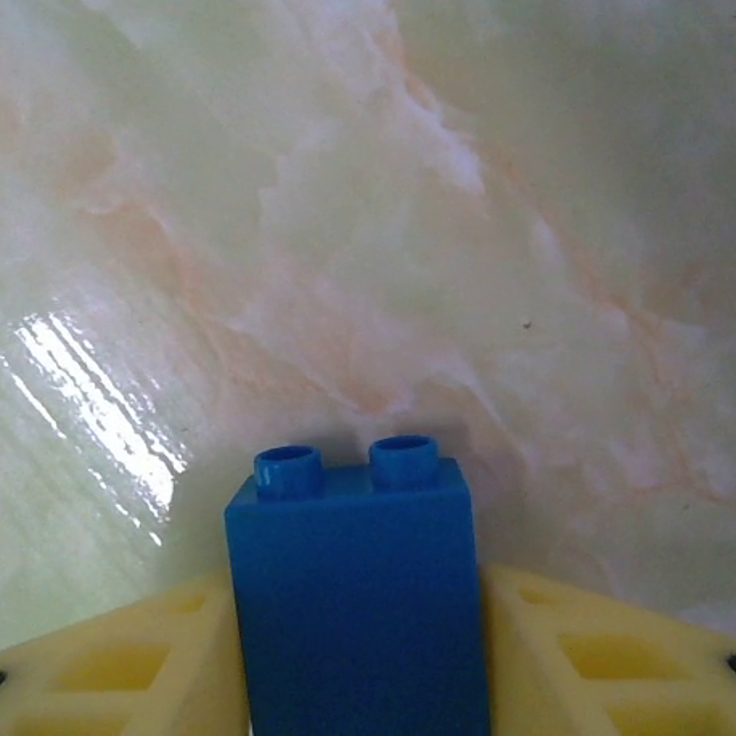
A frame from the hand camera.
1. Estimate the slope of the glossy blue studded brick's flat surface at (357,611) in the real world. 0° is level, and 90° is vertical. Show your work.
Normal (right, down, forward): x=-0.02, y=0.09, z=-1.00
Up: x=-0.03, y=0.13, z=-0.99
Result: 2 degrees
